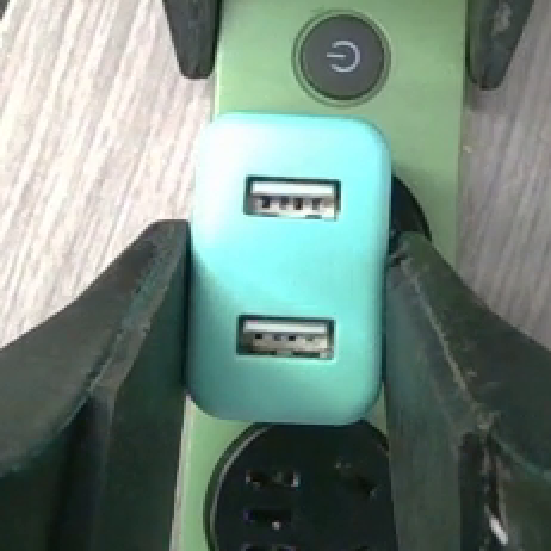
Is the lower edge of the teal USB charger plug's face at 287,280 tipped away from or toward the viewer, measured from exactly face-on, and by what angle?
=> away by 4°
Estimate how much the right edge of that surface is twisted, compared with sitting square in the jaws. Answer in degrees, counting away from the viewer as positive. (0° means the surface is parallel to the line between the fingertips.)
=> 1
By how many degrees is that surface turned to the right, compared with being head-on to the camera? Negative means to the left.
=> 0
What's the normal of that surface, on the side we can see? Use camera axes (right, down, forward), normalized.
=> [-0.01, 0.06, -1.00]
